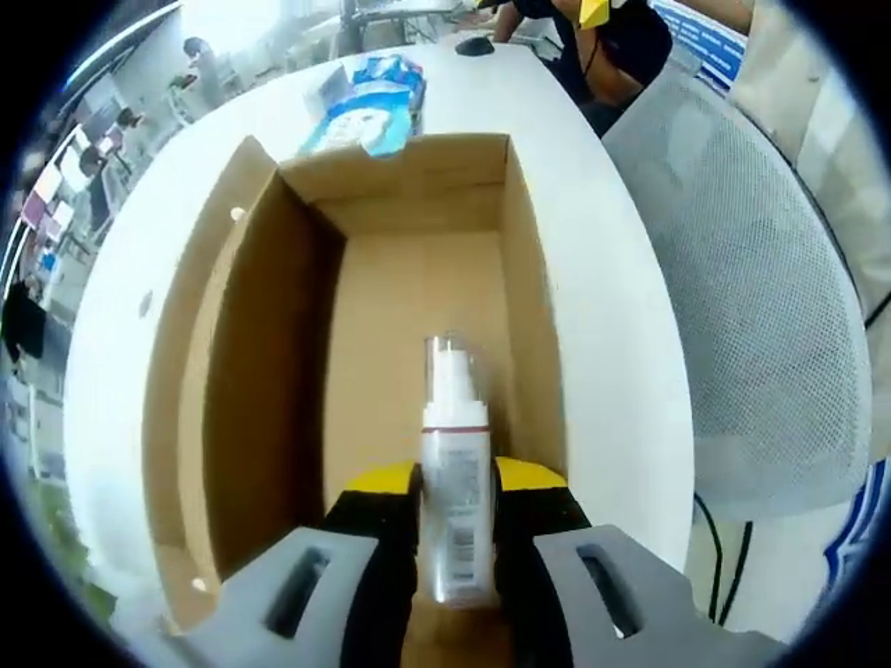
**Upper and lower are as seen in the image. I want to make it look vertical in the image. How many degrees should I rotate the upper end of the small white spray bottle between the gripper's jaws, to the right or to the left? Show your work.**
Ends: upper (452,333); lower (461,607)
Result: turn it right by 2°

